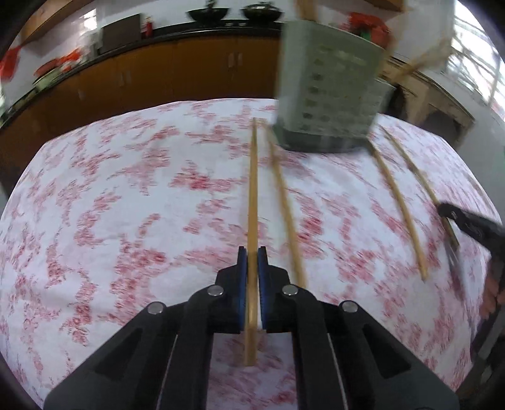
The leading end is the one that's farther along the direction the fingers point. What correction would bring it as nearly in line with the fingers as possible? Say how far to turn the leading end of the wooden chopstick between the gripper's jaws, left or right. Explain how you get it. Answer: Ends: upper <253, 118>; lower <251, 366>
Axis, lower to upper (right, down, forward): (0.01, -0.78, 0.63)
Fingers: (-0.01, -0.26, 0.97)
Result: turn it left by 1 degree
